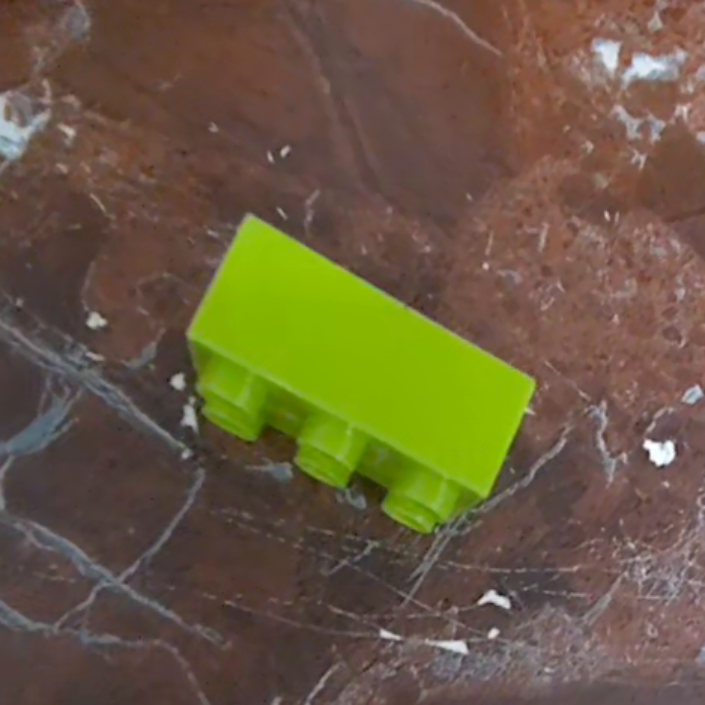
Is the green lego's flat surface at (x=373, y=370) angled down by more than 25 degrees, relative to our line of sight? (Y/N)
N
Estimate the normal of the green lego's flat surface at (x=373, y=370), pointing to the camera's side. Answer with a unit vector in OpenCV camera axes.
[0.08, -0.25, -0.97]
